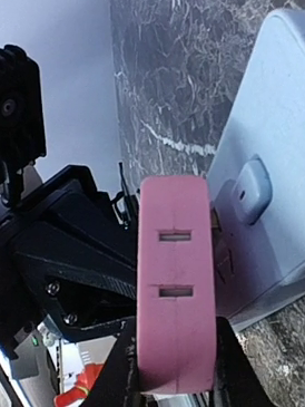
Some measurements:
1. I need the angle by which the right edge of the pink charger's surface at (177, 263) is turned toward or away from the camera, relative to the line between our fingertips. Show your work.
Normal (right, down, forward): [-0.04, -0.49, -0.87]
Line between the fingertips: [1.00, 0.00, -0.07]
Result: away by 1 deg
